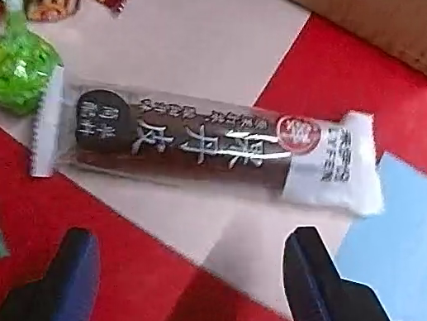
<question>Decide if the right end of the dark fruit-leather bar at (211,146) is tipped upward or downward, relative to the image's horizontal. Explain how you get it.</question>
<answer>Ends: right (387,175); left (35,113)
Result: Downward</answer>
